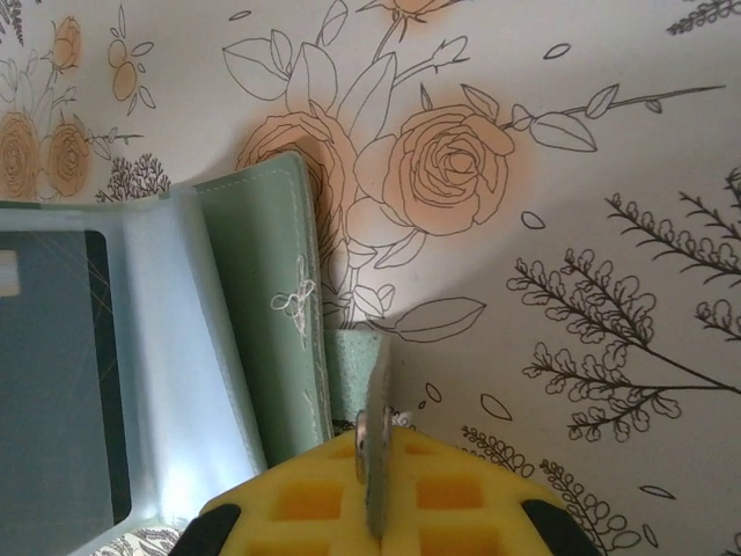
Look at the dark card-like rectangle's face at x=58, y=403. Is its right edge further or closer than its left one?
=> Further
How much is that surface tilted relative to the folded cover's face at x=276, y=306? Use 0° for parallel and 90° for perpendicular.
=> 86°
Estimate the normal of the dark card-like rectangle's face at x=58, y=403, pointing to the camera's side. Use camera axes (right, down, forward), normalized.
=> [0.82, 0.04, -0.57]
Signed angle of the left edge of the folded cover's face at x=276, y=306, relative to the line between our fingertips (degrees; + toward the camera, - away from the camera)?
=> -31
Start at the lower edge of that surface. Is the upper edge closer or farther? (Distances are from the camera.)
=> Closer
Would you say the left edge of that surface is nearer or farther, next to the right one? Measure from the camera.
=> Farther
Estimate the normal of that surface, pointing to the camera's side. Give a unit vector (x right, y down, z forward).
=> [-0.51, 0.09, -0.85]
